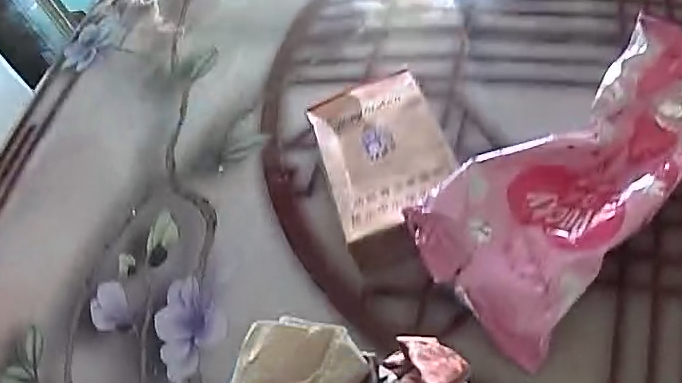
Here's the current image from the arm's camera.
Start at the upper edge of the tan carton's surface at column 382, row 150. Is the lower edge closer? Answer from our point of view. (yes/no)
yes
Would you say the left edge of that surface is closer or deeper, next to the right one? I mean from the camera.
deeper
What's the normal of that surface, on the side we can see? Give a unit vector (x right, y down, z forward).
x=-0.31, y=-0.57, z=-0.76
